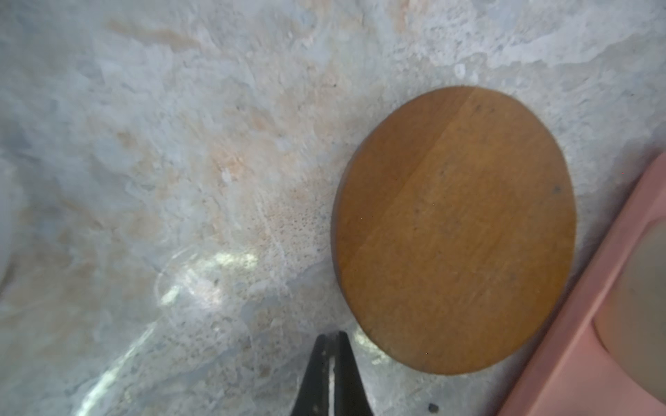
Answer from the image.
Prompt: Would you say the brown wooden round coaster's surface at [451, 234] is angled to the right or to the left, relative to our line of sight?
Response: right

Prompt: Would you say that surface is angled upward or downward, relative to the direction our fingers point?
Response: up

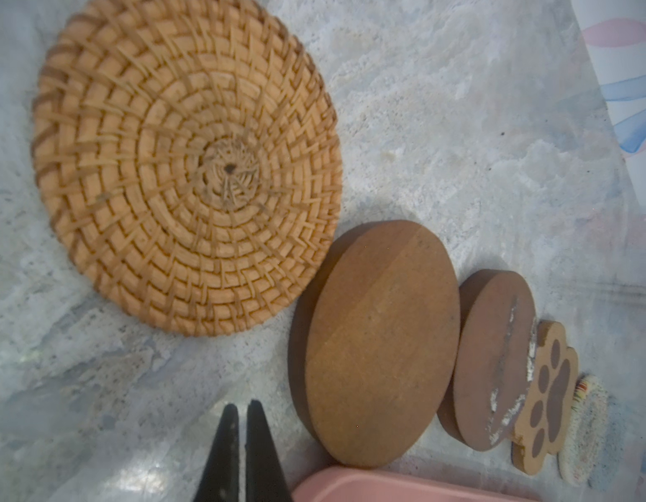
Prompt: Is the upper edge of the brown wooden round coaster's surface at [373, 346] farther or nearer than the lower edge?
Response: nearer

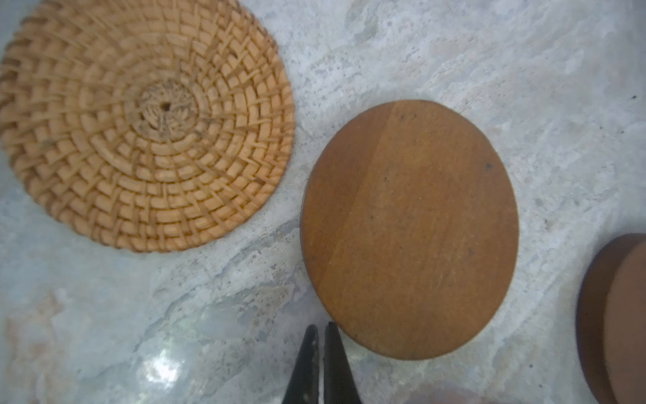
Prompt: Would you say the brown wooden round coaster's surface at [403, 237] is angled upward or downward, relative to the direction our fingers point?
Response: up

